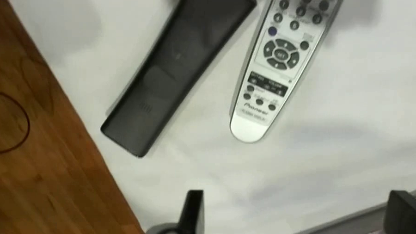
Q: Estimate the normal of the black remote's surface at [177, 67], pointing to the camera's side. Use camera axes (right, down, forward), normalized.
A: x=-0.23, y=0.41, z=-0.88
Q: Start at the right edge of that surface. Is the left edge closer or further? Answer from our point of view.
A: Further
